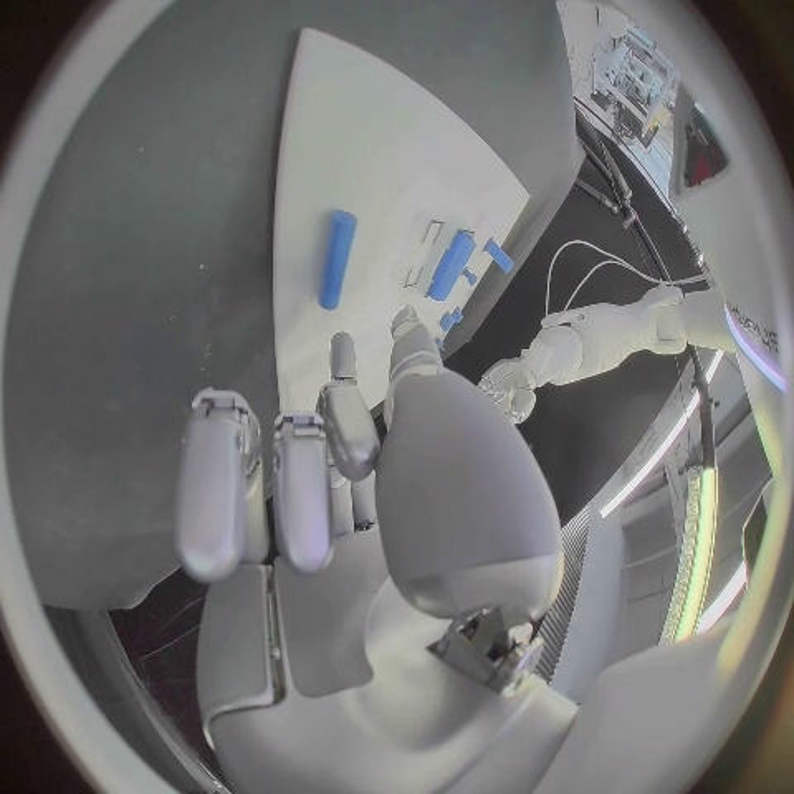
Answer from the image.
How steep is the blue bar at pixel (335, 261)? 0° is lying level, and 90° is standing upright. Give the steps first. Ends: upper (346, 212); lower (327, 309)
Axis, lower to upper (right, down, forward): x=0.37, y=-0.54, z=-0.75
Up: x=0.66, y=0.73, z=-0.19
Result: 1°.
